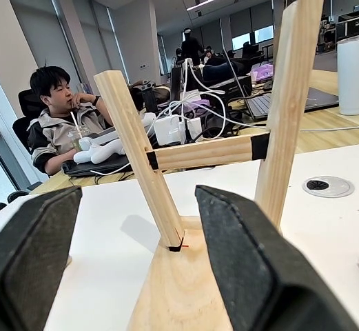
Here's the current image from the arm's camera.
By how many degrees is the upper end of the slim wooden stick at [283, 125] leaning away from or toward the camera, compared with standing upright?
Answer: 11 degrees away
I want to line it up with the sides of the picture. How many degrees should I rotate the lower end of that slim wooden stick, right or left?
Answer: turn it 9 degrees right
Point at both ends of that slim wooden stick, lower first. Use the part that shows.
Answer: [265, 225] and [302, 0]
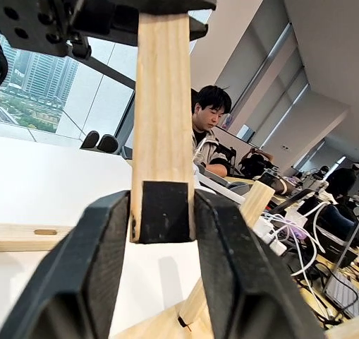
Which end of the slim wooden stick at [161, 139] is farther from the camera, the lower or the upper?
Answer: upper
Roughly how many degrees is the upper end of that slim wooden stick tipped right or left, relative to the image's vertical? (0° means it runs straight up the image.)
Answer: 2 degrees right
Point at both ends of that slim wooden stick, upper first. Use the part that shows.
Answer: [165, 13] and [157, 242]
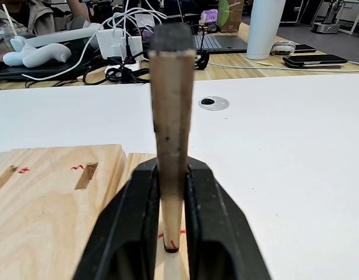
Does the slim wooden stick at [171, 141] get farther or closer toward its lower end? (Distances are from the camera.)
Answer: farther
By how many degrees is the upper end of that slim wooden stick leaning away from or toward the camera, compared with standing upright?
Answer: 1 degree away
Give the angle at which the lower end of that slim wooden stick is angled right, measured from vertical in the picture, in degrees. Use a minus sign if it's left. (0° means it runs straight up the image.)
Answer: 0
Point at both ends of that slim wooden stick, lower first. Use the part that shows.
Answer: [171, 251] and [171, 23]
